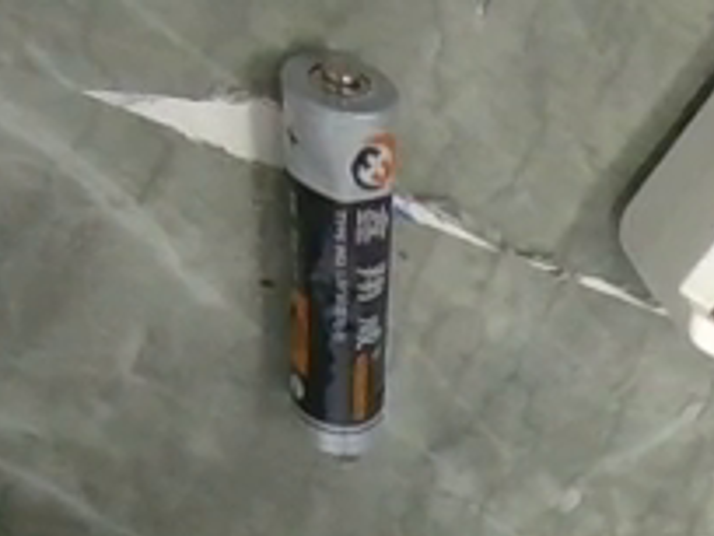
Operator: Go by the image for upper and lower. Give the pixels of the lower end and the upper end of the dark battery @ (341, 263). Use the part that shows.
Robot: (340, 455) and (342, 55)
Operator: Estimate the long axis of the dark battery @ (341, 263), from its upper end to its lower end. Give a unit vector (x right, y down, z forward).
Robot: x=-0.07, y=0.82, z=0.57
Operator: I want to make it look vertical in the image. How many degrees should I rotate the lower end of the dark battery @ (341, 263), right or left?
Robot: 0 deg.
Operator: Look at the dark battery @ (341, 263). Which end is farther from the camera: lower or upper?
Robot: Lower.
